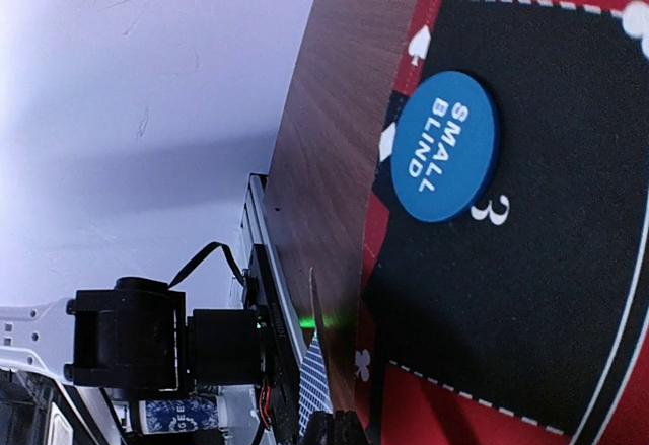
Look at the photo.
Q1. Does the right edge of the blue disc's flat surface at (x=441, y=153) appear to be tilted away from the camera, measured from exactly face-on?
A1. No

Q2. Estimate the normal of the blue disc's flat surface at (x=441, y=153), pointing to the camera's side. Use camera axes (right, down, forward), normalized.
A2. x=-0.91, y=-0.06, z=-0.41

